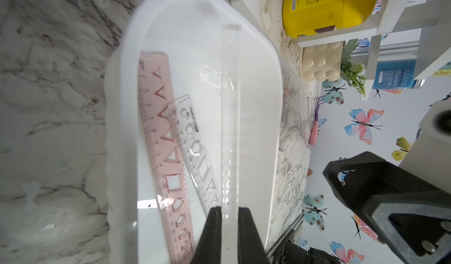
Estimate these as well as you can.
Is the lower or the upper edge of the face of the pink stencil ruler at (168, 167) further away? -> the lower edge
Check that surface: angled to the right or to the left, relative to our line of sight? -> to the right
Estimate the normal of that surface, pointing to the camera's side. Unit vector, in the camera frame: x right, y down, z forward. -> [0.77, 0.14, -0.62]
